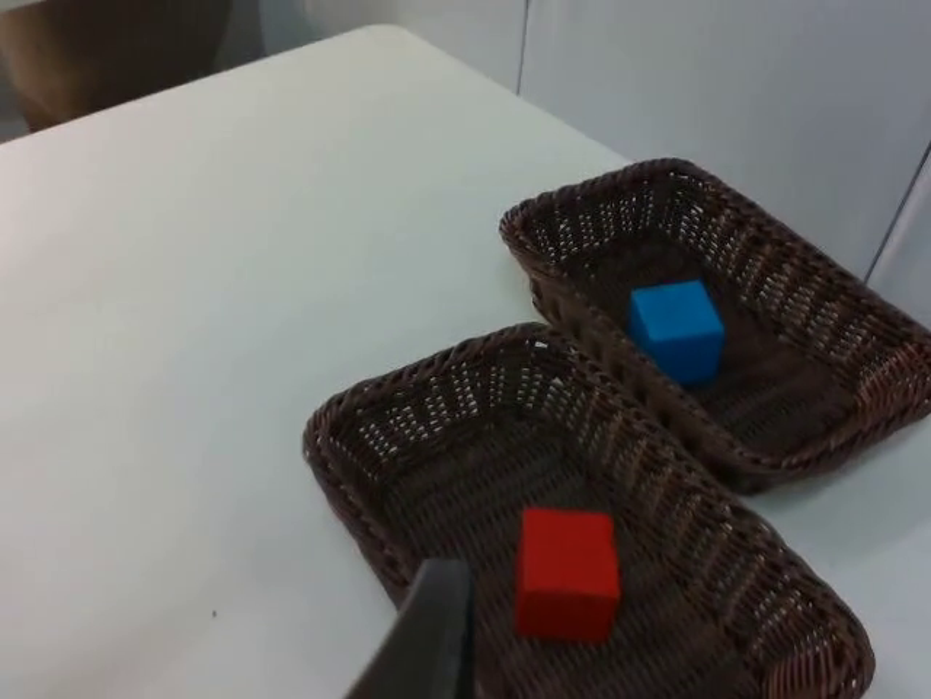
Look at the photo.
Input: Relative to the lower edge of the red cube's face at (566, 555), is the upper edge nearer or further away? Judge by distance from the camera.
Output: Further away.
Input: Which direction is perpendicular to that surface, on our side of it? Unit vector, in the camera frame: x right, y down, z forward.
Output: [0.04, -0.72, -0.69]
